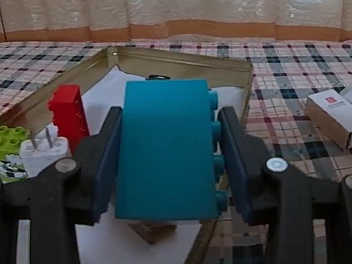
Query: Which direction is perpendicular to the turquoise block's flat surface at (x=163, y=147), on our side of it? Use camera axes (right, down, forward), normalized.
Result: (-0.02, -0.38, -0.93)
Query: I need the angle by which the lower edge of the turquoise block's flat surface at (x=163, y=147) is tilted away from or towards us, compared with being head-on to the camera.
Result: towards by 19 deg
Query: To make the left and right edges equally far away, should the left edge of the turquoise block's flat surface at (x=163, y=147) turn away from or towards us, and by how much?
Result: turn it towards us by 3 deg
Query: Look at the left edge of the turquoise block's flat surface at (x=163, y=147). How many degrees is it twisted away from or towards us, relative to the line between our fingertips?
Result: away by 3 deg
